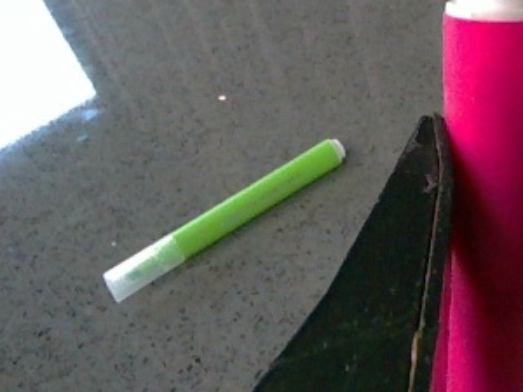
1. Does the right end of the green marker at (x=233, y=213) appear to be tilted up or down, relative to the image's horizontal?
Up.
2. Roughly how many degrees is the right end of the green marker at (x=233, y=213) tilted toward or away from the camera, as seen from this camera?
0°.
